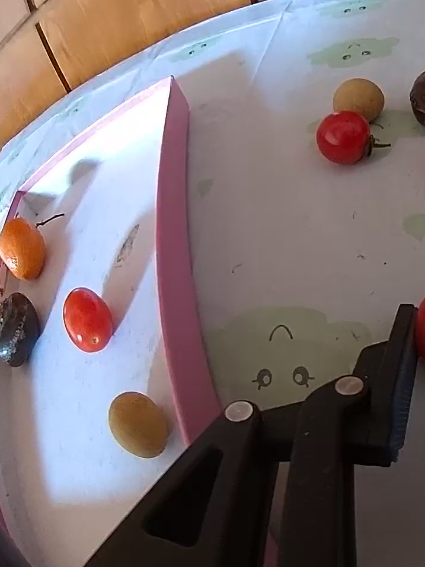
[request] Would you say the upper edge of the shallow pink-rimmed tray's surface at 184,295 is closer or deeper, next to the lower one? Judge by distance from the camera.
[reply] Deeper.
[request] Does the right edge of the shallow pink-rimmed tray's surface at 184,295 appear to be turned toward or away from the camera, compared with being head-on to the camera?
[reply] Away.
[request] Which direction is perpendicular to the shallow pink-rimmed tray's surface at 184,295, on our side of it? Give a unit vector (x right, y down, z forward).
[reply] (0.88, -0.37, -0.29)
